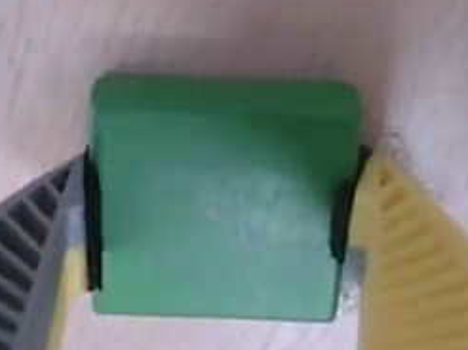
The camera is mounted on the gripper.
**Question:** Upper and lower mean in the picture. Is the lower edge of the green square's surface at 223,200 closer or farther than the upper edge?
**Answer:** farther

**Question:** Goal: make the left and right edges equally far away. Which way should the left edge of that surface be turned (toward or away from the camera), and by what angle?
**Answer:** 0 degrees

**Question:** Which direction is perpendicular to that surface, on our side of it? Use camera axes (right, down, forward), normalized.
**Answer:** x=0.02, y=0.58, z=-0.81

